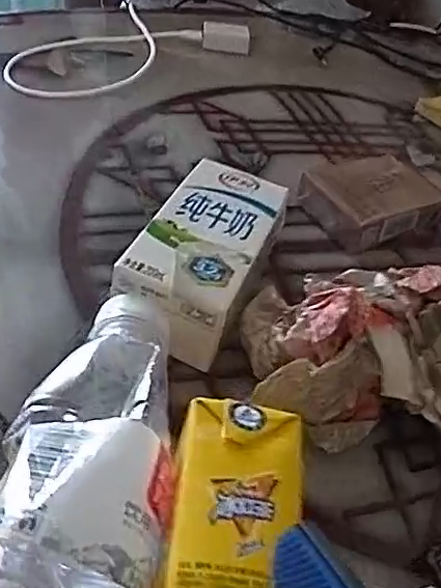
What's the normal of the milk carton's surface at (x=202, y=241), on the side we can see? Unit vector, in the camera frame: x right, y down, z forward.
x=0.20, y=-0.73, z=-0.65
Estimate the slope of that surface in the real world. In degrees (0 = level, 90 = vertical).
2°.
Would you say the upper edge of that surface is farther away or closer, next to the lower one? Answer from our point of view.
Farther away.
